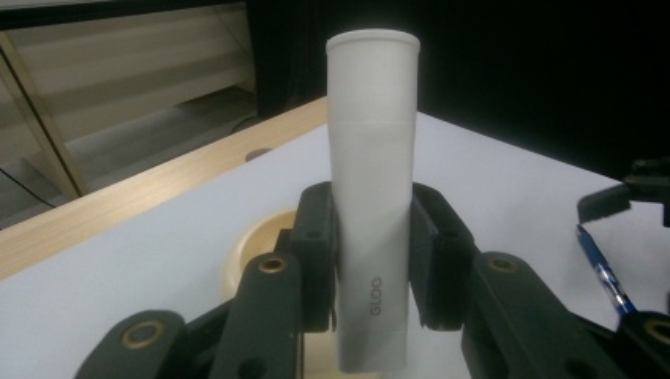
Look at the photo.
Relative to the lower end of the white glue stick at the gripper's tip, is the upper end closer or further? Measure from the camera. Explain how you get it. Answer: Ends: upper x=371, y=30; lower x=375, y=373
Axis, lower to upper (right, down, forward): x=-0.03, y=-0.99, z=-0.14
Result: Closer
